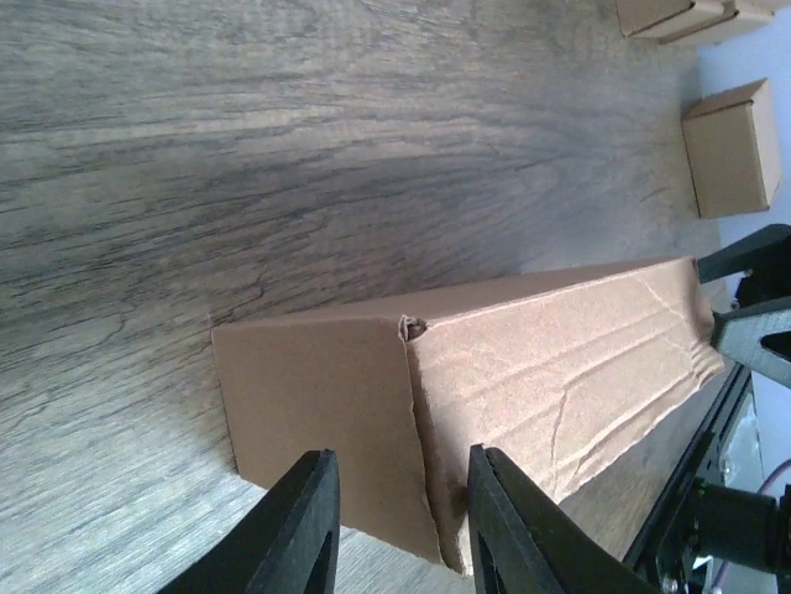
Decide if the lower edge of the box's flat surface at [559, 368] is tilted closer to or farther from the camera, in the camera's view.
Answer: Closer
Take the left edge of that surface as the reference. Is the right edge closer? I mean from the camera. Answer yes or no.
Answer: No
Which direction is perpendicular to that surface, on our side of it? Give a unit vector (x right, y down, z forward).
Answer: x=0.64, y=-0.17, z=-0.75
